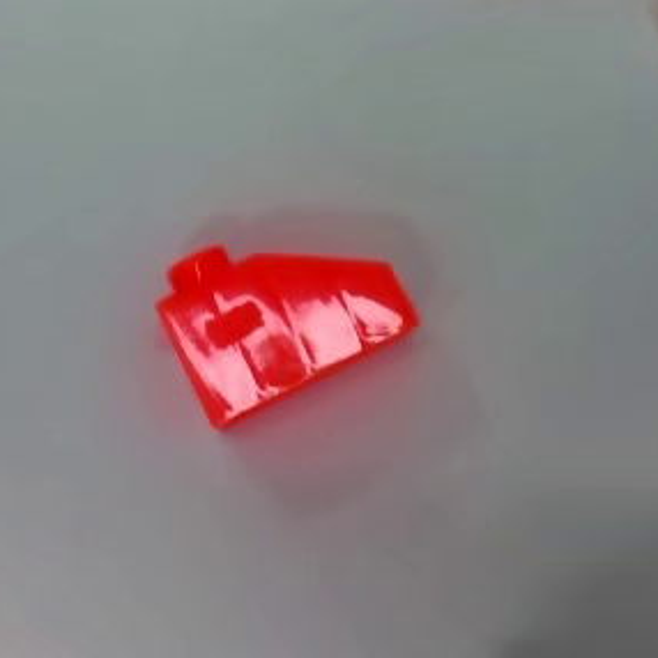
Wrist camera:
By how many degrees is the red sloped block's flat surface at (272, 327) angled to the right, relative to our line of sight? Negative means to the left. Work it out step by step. Normal (right, down, forward): (0.05, -0.19, -0.98)
Result: 1
